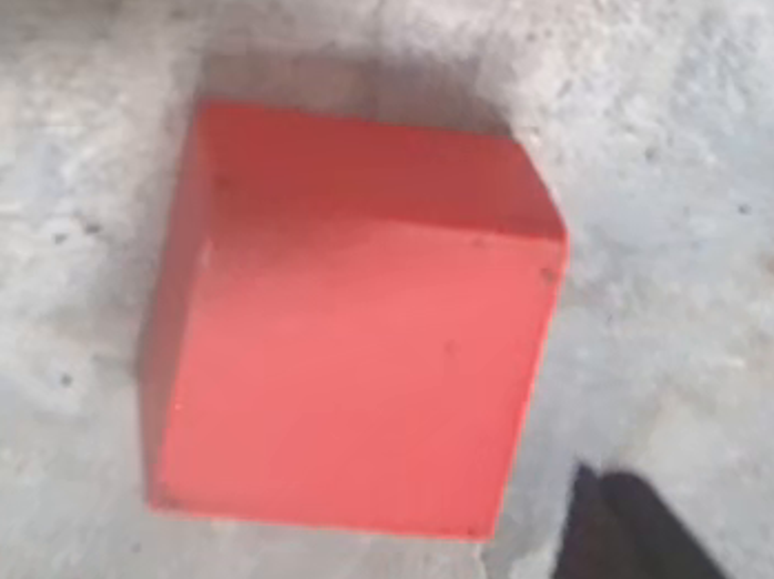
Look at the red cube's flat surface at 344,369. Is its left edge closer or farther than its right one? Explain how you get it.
Normal (right, down, forward): x=0.20, y=0.57, z=-0.79
Result: closer
